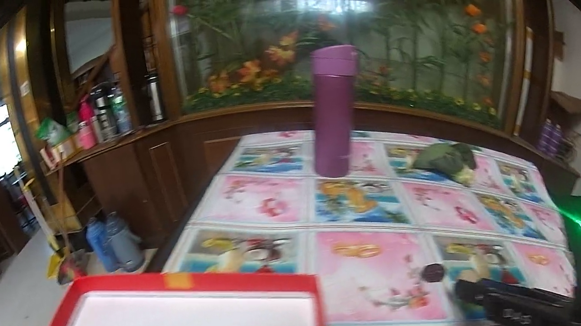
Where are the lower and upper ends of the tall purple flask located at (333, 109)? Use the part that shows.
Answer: (331, 177) and (333, 44)
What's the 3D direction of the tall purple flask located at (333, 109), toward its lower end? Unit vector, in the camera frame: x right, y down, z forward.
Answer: x=0.06, y=0.92, z=0.39
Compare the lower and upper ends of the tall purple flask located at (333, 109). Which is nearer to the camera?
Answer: The upper end.
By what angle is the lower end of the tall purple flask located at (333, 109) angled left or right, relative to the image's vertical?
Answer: Left by 1°.
